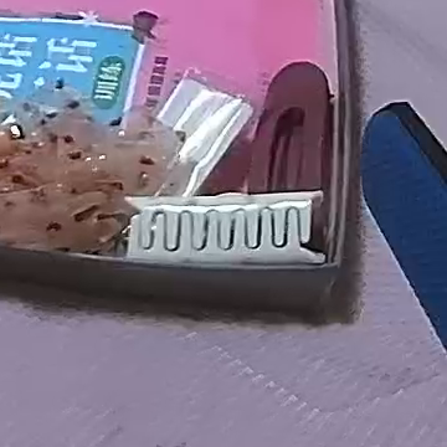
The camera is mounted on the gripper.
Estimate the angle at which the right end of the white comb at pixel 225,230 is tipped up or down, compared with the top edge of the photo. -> 1° up
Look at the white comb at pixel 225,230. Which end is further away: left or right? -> Left
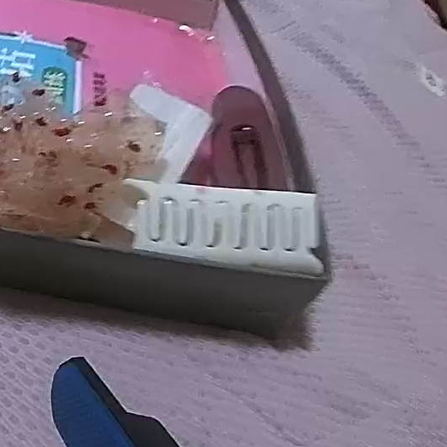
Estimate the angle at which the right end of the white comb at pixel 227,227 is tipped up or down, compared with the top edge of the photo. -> 7° down
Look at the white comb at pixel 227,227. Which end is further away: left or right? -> Right
